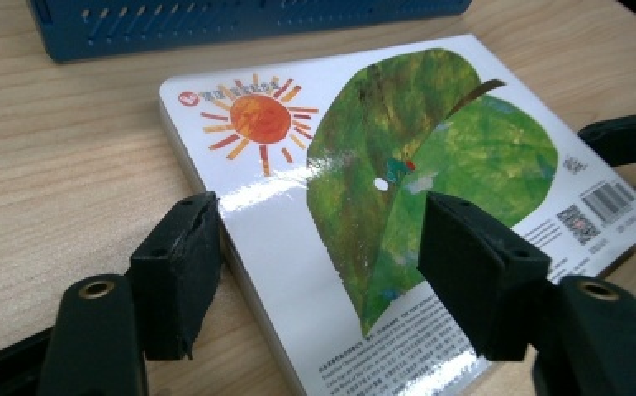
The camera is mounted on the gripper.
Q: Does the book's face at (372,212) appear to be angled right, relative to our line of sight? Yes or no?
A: yes
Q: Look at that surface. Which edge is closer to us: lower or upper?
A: lower
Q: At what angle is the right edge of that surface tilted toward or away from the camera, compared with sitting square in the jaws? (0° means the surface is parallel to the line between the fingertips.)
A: 13 degrees away
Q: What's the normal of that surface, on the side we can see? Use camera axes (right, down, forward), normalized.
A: [0.31, -0.47, -0.83]
